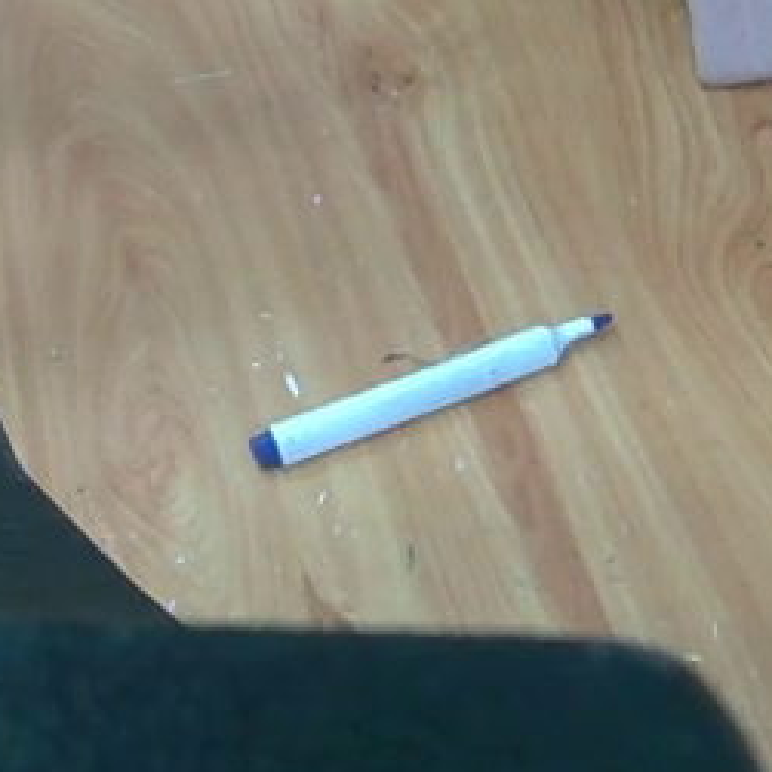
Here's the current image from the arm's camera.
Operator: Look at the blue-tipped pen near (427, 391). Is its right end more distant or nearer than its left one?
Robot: More distant.
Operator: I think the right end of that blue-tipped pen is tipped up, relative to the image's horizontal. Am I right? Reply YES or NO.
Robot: YES
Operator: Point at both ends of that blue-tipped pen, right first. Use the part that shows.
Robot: (612, 319) and (254, 457)
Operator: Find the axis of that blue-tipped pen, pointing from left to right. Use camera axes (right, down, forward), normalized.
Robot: (0.91, -0.38, 0.15)
